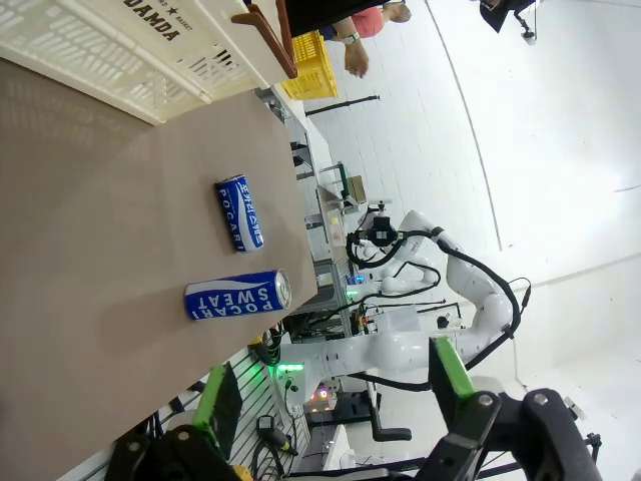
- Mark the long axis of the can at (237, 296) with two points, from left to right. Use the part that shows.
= (184, 303) and (290, 287)
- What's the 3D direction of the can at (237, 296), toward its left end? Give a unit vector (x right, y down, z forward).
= [-0.97, 0.18, 0.19]
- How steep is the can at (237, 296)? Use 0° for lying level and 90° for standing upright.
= 90 deg.
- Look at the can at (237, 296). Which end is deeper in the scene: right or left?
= Left.
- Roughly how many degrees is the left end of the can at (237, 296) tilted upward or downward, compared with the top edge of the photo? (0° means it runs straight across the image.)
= Down by 8 deg.
